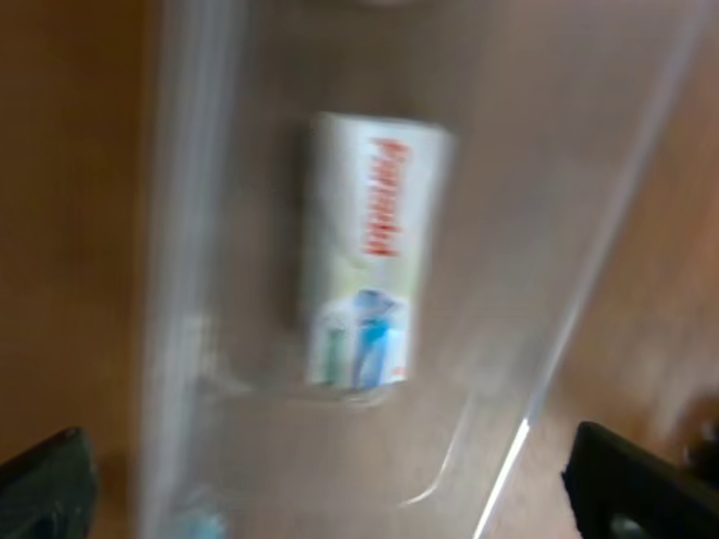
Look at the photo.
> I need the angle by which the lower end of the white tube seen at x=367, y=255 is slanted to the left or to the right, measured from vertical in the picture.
to the left by 7 deg
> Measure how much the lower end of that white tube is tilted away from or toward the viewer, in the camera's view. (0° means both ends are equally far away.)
away from the viewer by 14 deg
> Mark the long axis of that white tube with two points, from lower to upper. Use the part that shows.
x=350, y=390 and x=384, y=117
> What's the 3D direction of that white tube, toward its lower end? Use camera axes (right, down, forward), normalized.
[-0.11, 0.96, 0.25]
